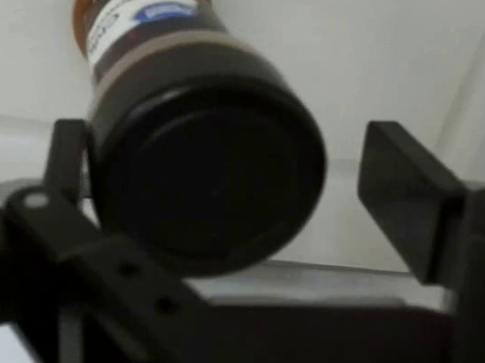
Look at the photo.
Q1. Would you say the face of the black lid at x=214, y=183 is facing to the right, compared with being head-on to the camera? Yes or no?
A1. yes

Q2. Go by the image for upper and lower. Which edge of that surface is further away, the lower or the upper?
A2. lower

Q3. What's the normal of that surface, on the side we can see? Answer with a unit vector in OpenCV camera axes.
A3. [0.29, 0.50, -0.82]

